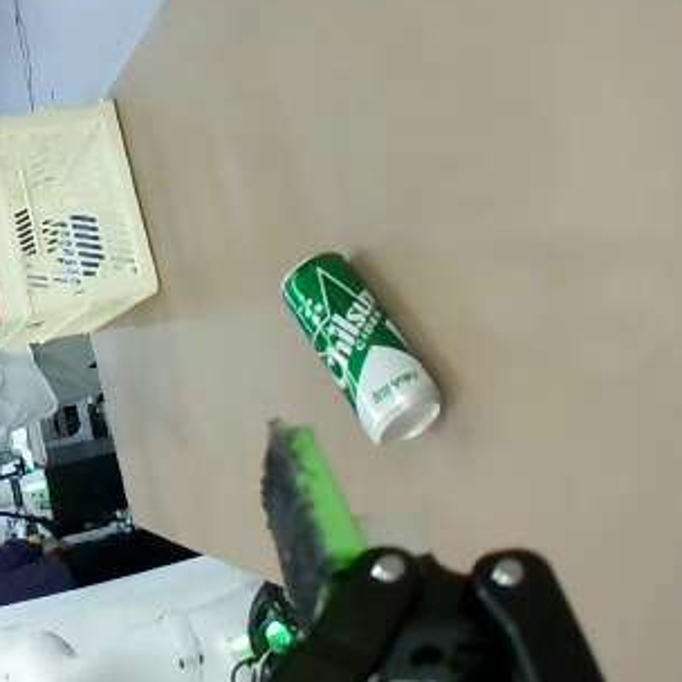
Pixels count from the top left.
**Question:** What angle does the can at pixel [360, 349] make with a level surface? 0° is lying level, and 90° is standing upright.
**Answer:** 1 degree.

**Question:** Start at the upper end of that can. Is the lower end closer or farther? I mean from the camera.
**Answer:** Closer.

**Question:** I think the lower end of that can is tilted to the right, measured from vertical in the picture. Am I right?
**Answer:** Yes.

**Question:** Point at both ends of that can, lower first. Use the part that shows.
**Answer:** [413, 438] and [306, 261]

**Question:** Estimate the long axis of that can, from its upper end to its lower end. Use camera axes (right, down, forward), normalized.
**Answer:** [0.46, 0.75, -0.48]

